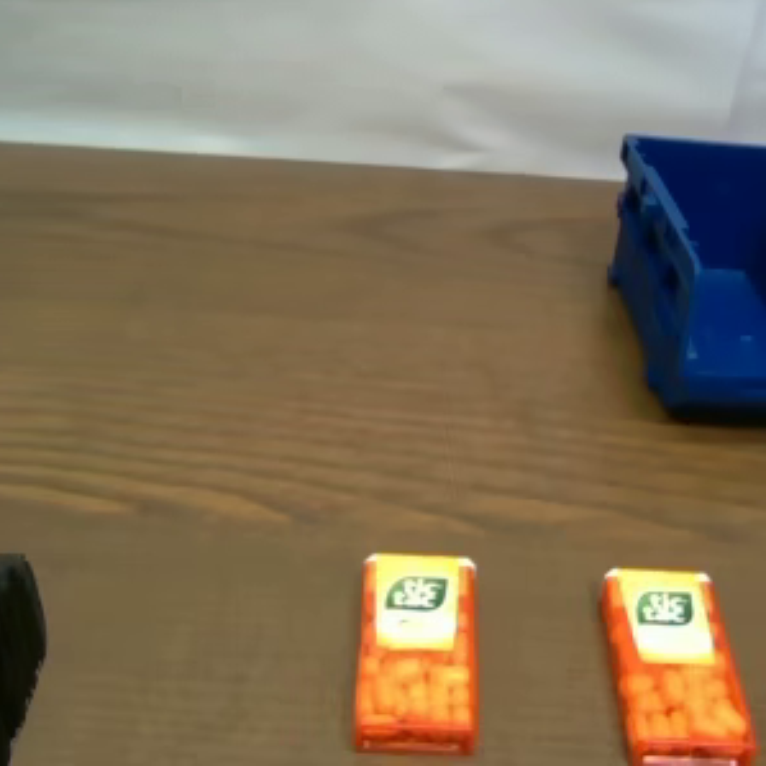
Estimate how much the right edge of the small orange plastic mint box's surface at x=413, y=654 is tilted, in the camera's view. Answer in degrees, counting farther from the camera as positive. 3
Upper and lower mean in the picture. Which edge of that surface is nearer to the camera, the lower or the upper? The lower edge.
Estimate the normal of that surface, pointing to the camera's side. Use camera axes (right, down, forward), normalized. (0.02, -0.74, -0.67)
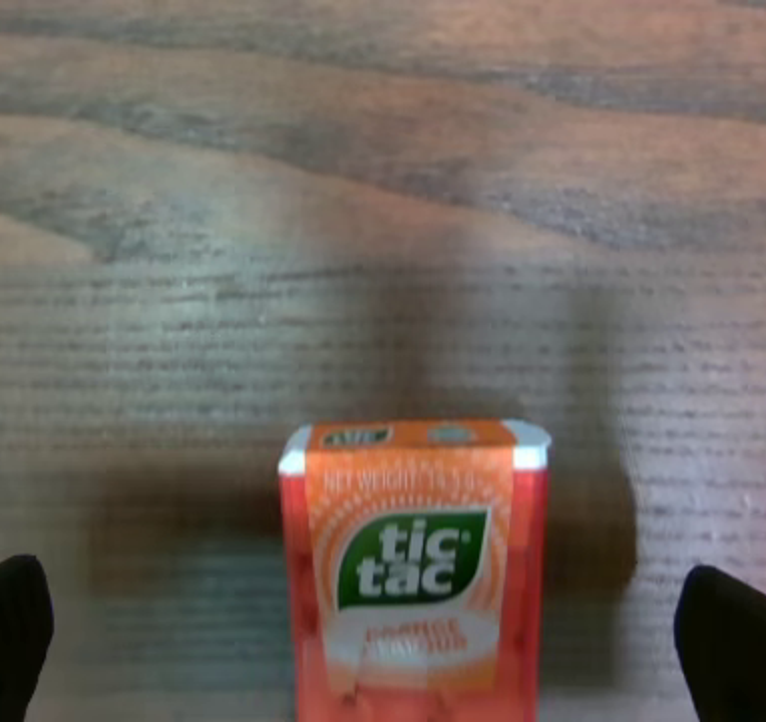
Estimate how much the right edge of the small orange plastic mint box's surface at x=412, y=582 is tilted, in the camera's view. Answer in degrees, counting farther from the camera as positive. 5
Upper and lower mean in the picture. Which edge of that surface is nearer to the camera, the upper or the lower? The upper edge.
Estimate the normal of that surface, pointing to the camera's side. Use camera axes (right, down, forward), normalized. (0.05, 0.18, -0.98)
